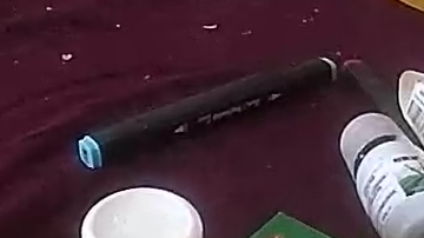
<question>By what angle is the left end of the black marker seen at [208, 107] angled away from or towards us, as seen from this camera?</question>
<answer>31° towards us</answer>
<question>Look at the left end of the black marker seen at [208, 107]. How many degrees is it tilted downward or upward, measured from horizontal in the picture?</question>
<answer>19° downward</answer>
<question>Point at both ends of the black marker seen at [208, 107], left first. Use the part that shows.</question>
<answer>[77, 154] and [340, 64]</answer>
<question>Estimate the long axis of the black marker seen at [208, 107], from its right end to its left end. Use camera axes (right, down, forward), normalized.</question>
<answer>x=-0.82, y=0.30, z=-0.49</answer>
